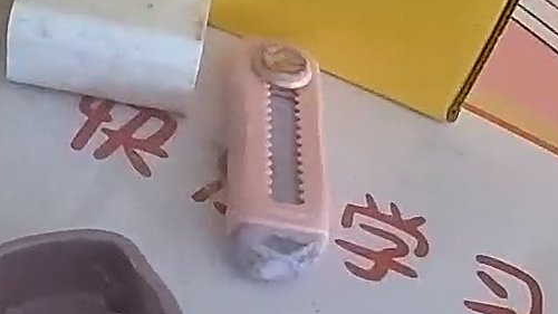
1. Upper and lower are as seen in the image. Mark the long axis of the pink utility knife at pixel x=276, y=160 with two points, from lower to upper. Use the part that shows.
x=279, y=279 and x=270, y=41
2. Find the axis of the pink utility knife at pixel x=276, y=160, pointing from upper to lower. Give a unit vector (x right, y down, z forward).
(0.03, 0.80, -0.60)
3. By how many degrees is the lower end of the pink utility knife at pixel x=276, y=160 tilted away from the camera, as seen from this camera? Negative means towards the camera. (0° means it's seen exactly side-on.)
-37
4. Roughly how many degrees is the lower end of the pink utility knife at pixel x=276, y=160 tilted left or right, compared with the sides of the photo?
2° right
